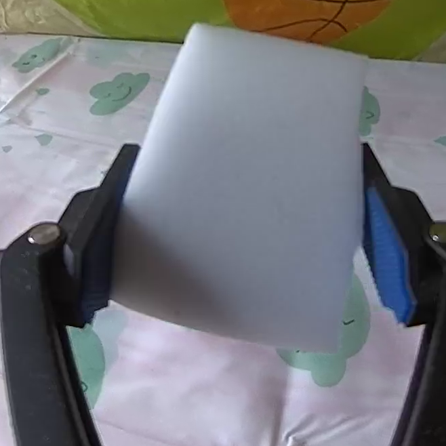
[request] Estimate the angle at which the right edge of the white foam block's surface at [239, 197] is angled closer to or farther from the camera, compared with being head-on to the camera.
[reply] farther by 3 degrees
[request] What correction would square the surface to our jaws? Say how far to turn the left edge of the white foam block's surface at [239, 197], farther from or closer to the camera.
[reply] turn it farther from the camera by 3 degrees
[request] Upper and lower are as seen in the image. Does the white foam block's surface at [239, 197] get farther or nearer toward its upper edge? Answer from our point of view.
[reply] farther
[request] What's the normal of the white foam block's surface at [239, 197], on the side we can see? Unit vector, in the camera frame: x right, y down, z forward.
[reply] [0.01, -0.26, -0.96]
